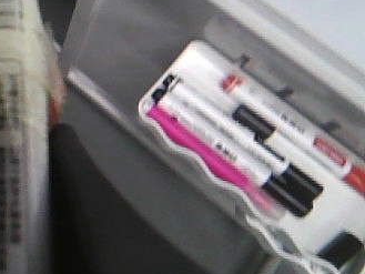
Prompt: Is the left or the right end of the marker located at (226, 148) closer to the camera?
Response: the left end

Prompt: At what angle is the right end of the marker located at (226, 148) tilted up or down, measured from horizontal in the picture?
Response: 38 degrees down

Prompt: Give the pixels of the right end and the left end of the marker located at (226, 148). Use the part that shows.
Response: (307, 212) and (155, 92)

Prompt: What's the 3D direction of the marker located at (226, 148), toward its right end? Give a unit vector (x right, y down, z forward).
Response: x=0.77, y=0.63, z=0.12

